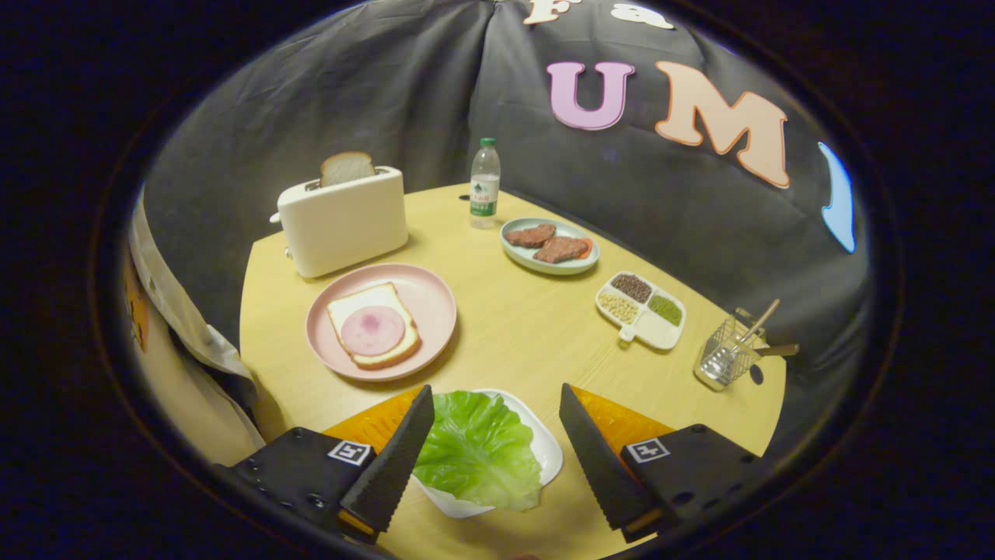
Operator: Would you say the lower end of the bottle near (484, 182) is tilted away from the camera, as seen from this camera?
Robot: yes
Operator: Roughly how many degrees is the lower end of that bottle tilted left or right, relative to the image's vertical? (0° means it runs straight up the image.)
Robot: 3° left
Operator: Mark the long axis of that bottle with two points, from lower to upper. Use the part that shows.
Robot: (482, 228) and (487, 137)
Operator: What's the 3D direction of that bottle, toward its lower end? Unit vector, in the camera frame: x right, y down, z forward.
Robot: [-0.05, 0.83, 0.55]
